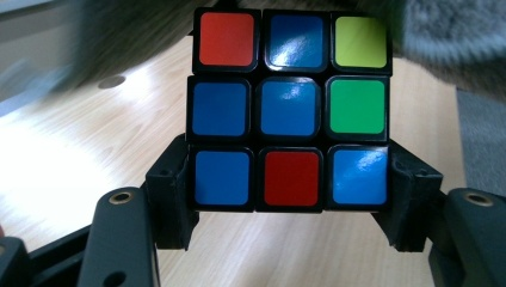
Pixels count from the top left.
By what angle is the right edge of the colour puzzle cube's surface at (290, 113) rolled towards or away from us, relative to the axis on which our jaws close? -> 2° towards us
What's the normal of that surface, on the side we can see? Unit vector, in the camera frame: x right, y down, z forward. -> (-0.04, -0.02, -1.00)
